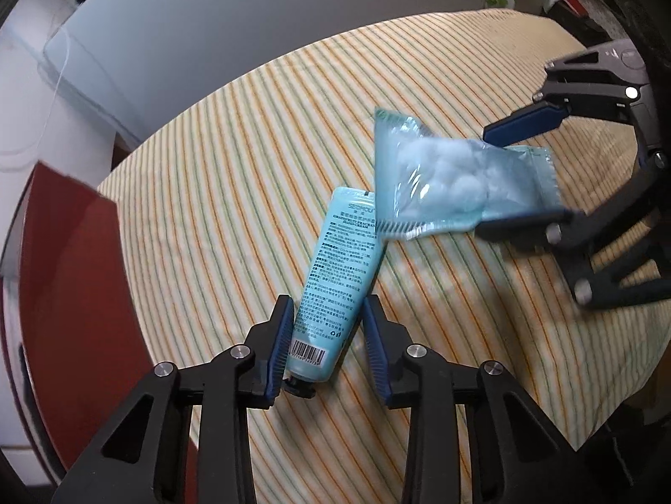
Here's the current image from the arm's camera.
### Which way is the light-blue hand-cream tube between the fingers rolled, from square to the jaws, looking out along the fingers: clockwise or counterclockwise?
clockwise

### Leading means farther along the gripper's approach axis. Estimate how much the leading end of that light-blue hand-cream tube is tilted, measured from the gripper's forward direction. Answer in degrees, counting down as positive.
-57

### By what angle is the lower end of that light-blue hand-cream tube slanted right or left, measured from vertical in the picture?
17° left

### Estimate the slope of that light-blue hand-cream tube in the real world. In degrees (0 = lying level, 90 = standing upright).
5°

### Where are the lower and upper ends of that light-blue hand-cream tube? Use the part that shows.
(x=299, y=396) and (x=364, y=190)

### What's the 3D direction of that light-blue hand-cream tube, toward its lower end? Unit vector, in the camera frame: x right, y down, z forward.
[-0.29, 0.93, -0.24]

